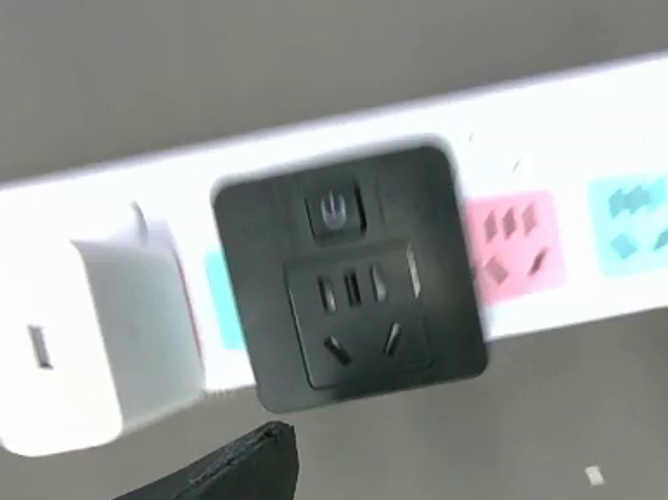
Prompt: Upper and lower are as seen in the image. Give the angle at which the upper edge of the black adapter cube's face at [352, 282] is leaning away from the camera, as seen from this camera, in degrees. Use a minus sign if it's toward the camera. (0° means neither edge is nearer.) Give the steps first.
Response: Normal (right, down, forward): (-0.23, 0.02, -0.97)
Result: -4

